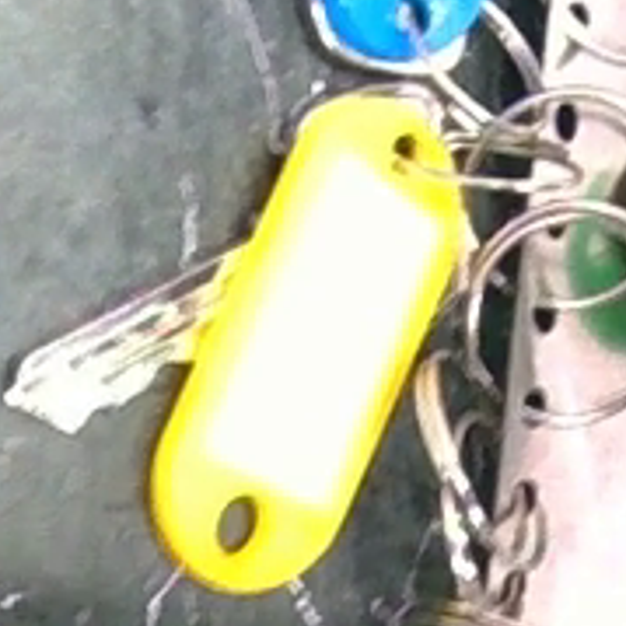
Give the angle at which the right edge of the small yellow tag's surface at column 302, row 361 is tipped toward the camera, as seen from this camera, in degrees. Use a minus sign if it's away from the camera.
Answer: -34
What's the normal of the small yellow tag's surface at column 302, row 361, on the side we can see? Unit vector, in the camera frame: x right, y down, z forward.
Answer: (0.57, 0.03, -0.82)
